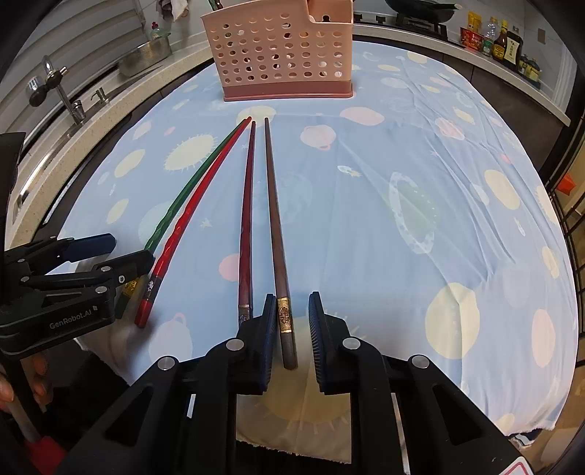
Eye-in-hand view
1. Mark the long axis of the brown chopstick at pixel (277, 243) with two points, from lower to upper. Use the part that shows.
(291, 369) and (266, 117)
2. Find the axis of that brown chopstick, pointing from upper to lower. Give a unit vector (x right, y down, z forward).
[0.12, 0.83, -0.54]
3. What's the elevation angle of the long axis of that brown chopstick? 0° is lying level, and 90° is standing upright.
1 deg.
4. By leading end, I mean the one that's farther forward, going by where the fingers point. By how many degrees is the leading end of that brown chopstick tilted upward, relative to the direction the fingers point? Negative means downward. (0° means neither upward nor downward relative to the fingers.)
44
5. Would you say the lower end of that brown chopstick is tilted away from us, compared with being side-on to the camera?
No.
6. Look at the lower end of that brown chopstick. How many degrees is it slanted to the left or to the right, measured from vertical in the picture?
6 deg right.
